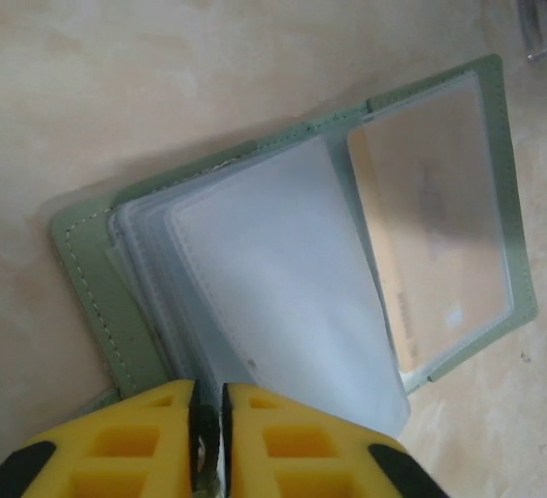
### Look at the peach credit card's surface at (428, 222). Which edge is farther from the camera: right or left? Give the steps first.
Normal (right, down, forward): (0.62, -0.06, -0.78)
Result: right

